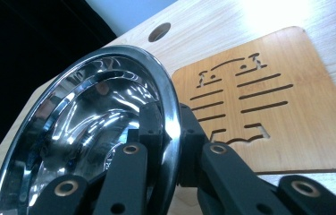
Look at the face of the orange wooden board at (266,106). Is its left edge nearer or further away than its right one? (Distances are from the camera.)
Further away.
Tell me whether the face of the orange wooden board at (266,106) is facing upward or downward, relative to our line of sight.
Upward.
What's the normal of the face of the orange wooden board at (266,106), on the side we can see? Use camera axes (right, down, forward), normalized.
[-0.51, -0.55, -0.67]
